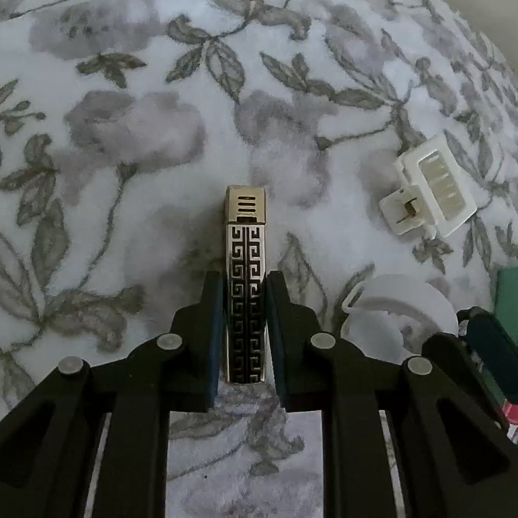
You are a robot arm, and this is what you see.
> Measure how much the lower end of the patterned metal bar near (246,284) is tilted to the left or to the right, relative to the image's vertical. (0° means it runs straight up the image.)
1° right
